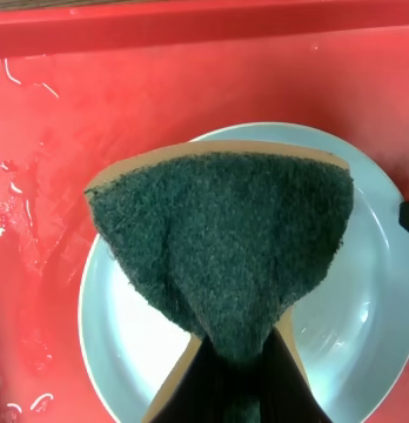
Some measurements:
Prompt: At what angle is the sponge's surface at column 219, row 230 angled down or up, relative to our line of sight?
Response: 6 deg down.

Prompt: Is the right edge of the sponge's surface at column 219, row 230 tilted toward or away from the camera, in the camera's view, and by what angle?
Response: 2 deg toward the camera.

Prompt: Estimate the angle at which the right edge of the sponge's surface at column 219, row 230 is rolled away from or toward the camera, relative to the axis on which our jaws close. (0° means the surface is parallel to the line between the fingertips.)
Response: 2 deg away from the camera.

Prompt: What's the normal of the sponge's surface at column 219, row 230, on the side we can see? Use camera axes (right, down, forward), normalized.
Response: x=-0.07, y=0.05, z=-1.00

